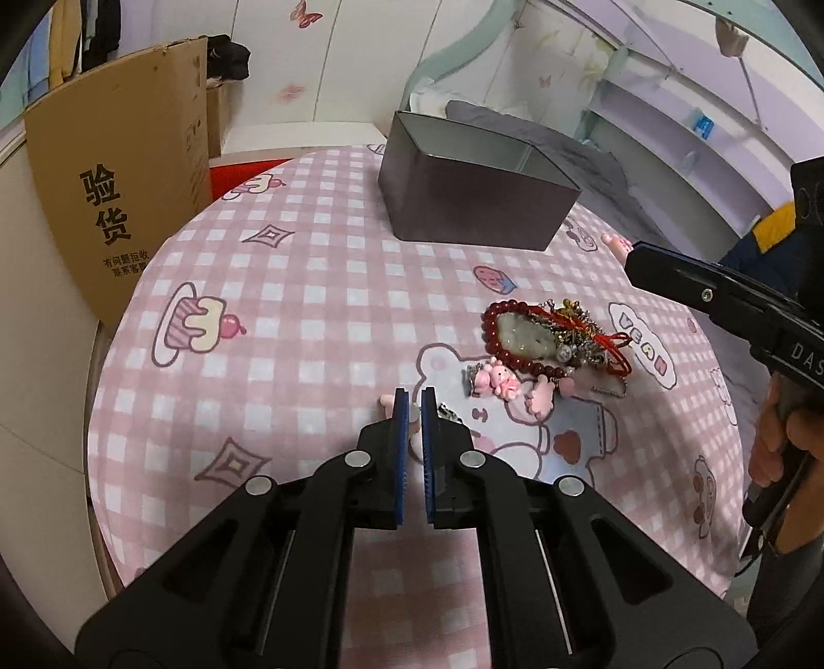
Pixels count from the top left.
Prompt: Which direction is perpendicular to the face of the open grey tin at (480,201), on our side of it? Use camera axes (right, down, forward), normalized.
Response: x=0.23, y=0.83, z=-0.51

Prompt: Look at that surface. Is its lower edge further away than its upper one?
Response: Yep

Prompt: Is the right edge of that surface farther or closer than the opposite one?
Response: Farther

